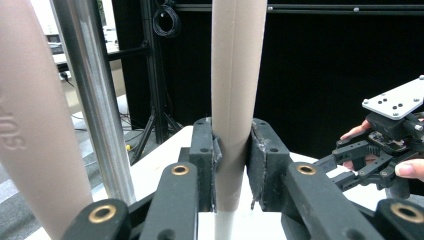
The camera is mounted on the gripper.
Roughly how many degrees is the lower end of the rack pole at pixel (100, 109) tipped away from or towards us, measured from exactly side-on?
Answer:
Away from us by 24°
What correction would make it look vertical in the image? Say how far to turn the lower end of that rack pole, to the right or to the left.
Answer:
Turn it to the left by 14°
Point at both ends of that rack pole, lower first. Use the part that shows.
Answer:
(124, 206) and (73, 0)
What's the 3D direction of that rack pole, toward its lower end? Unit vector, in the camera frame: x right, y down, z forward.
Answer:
(0.01, 0.90, 0.43)
